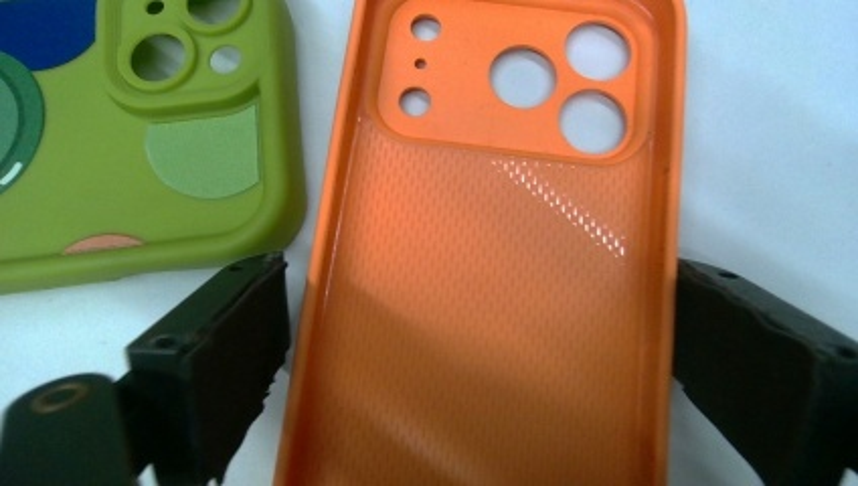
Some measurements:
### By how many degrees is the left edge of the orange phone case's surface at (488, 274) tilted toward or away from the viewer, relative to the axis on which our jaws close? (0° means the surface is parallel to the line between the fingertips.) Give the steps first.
Normal (right, down, forward): x=-0.03, y=-0.16, z=-0.99
Line between the fingertips: x=1.00, y=0.01, z=0.01
Result: 2° away

